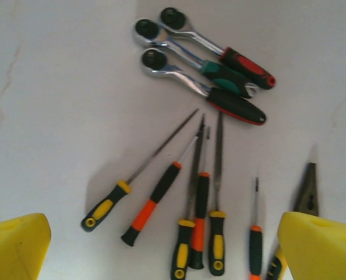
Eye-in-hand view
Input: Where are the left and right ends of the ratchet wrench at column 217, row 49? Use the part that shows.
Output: column 160, row 13 and column 274, row 85
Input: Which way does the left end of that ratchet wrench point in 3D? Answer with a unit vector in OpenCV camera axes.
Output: [-0.82, -0.57, 0.05]
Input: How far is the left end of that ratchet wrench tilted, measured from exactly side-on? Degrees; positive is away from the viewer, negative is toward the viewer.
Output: 7
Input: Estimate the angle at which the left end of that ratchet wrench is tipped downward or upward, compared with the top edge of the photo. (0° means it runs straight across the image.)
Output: 32° up
